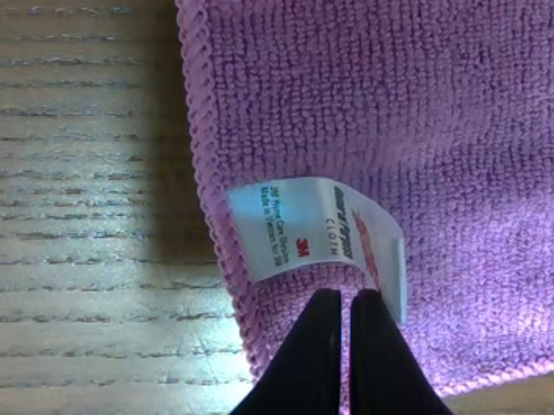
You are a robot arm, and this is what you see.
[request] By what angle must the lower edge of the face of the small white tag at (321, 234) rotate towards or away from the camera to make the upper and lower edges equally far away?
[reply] Turn it 19 degrees towards the camera
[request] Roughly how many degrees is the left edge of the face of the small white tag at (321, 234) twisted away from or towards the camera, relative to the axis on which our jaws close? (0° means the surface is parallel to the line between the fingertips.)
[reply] 8 degrees towards the camera
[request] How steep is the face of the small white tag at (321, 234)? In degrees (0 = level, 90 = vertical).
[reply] 6 degrees
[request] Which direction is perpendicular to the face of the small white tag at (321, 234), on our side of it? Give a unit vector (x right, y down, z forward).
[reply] [0.01, 0.28, -0.96]
